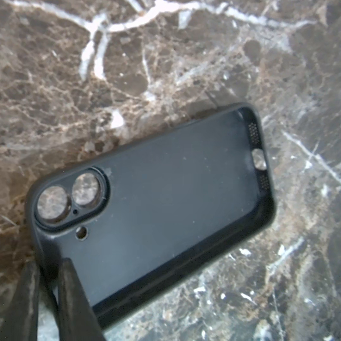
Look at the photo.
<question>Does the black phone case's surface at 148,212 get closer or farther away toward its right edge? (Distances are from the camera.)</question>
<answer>farther away</answer>
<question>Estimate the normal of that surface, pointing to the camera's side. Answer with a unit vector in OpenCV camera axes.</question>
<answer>(0.69, 0.06, -0.72)</answer>
